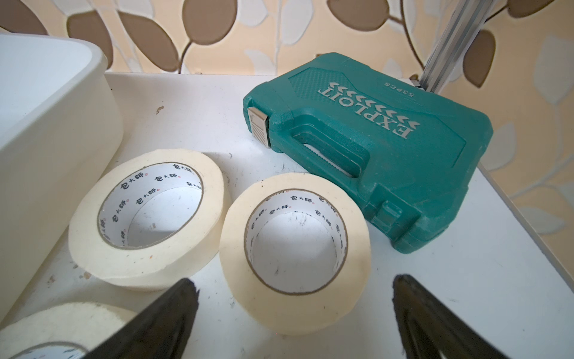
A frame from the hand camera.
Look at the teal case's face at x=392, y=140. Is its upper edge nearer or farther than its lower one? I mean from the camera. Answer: Farther
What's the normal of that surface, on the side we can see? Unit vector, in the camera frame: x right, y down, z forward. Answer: x=0.03, y=-0.61, z=-0.79
